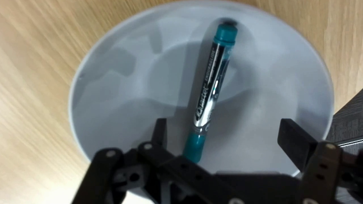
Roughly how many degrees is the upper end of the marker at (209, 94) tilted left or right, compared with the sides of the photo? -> Right by 15°.
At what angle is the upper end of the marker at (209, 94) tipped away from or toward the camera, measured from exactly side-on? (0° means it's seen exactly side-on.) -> Toward by 33°.
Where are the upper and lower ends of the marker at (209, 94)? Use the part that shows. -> (228, 24) and (190, 161)
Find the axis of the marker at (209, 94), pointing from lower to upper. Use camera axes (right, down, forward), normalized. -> x=0.16, y=-0.82, z=-0.55
